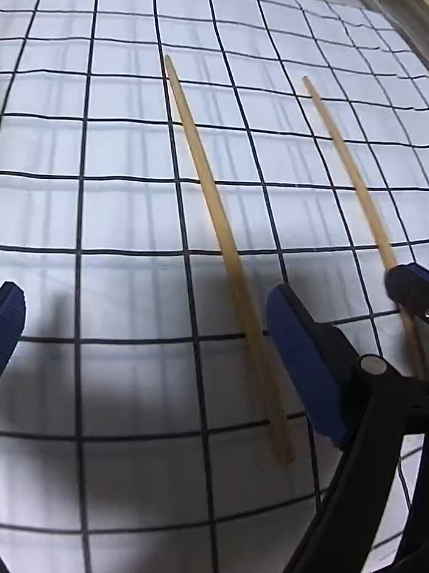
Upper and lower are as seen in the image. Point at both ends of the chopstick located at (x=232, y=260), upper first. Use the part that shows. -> (x=163, y=56) and (x=286, y=465)
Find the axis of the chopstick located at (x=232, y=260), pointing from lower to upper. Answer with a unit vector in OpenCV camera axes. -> [-0.26, -0.93, 0.26]
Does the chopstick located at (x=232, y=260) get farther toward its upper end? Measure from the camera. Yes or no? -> yes
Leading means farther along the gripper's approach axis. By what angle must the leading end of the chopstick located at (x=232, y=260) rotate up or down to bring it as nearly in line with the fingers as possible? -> turn it down by 42 deg
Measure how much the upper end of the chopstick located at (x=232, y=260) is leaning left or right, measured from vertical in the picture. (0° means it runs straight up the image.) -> left by 17 deg
